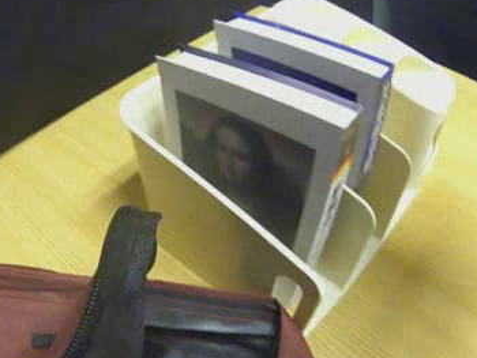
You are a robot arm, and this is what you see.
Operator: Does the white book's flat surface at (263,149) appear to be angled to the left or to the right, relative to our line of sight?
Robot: left
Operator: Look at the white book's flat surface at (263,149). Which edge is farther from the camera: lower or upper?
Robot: lower
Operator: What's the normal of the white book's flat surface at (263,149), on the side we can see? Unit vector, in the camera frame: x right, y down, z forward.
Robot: [-0.63, 0.53, -0.57]
